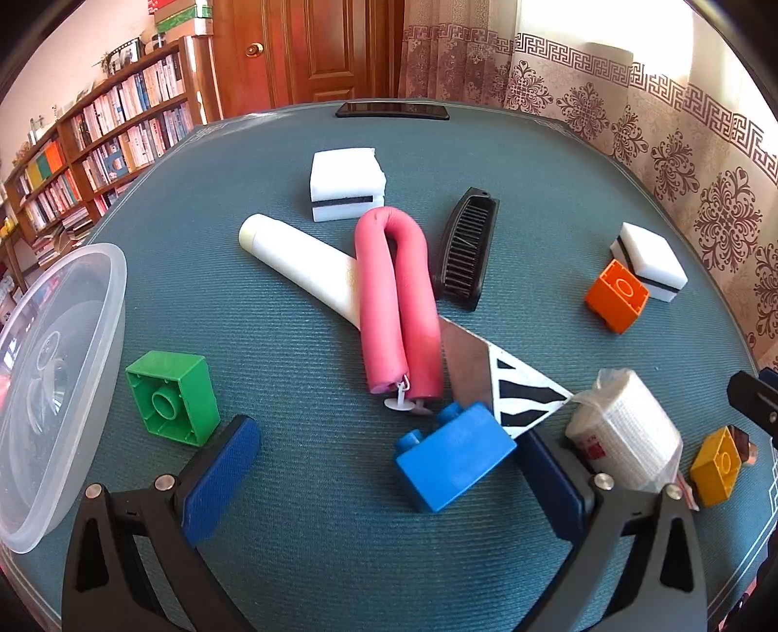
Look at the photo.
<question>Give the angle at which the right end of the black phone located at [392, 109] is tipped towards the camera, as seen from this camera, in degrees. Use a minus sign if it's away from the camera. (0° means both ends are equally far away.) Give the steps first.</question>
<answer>Ends: right [449, 113]; left [334, 110]
Axis, left to right (right, down, forward): x=1.00, y=0.07, z=-0.04
Result: 4</answer>
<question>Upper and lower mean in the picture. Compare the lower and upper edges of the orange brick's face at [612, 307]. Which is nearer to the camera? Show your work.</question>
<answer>Normal (right, down, forward): x=-0.81, y=0.45, z=-0.38
Result: upper</answer>
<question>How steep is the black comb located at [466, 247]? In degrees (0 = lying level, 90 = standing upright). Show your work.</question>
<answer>Ends: lower [450, 306]; upper [479, 189]
Axis, upper to lower (right, down, forward): x=-0.33, y=0.76, z=-0.56
Up: x=0.01, y=-0.61, z=-0.79
Result: 2°</answer>
